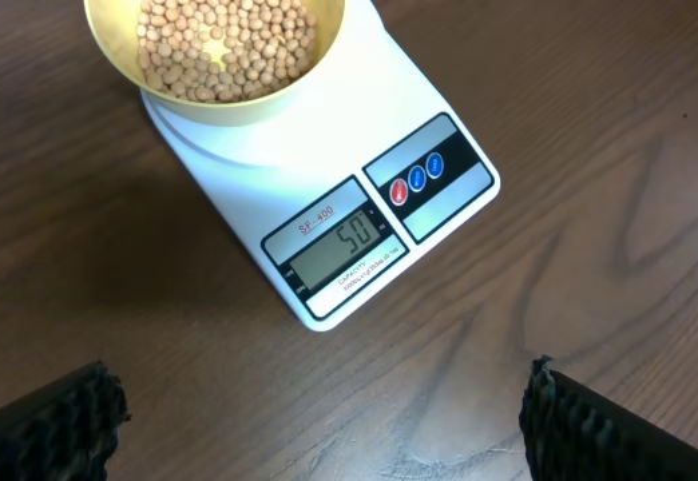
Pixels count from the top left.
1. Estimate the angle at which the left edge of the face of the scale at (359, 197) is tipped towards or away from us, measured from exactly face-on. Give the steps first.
Normal (right, down, forward): [0.27, -0.09, -0.96]
Result: Towards by 17 deg
